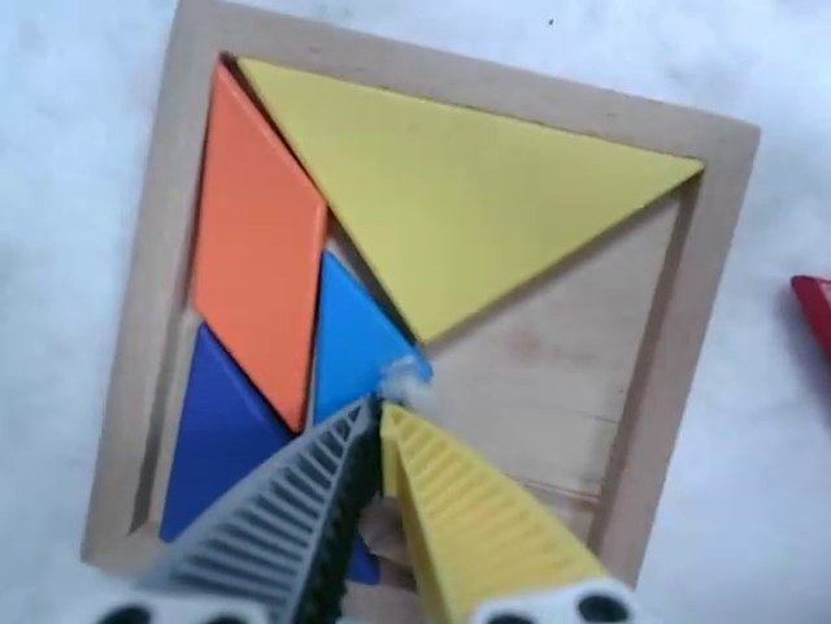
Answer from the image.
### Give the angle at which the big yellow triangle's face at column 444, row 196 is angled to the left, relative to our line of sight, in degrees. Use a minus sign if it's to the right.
-3

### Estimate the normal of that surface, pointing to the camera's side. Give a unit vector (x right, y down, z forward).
(0.00, 0.07, -1.00)

